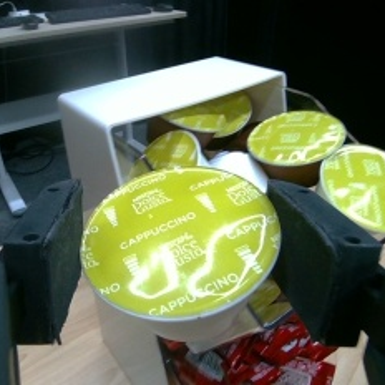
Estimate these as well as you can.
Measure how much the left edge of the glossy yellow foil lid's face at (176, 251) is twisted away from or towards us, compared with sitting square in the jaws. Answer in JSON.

{"direction": "away", "degrees": 13}

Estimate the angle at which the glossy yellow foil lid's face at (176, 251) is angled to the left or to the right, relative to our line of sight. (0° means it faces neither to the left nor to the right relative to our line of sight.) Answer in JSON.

{"direction": "left", "degrees": 9}

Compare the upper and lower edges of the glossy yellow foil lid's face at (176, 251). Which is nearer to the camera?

The lower edge

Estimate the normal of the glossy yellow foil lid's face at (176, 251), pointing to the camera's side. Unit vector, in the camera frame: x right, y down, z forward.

x=-0.11, y=-0.68, z=-0.72

